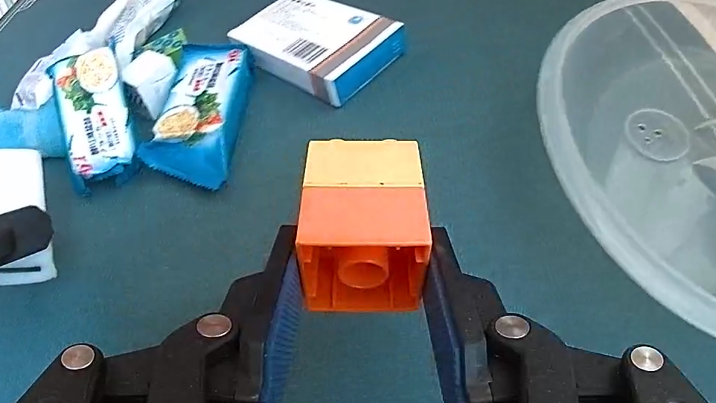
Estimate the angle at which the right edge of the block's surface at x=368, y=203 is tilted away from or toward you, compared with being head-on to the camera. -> Toward by 2°
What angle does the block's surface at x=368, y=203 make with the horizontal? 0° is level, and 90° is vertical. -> 6°
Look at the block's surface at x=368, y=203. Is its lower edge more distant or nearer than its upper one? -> Nearer
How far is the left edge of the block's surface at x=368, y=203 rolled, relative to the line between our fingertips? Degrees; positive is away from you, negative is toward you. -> 3
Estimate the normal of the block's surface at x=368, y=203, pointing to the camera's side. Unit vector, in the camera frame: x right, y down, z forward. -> x=-0.05, y=-0.57, z=-0.82
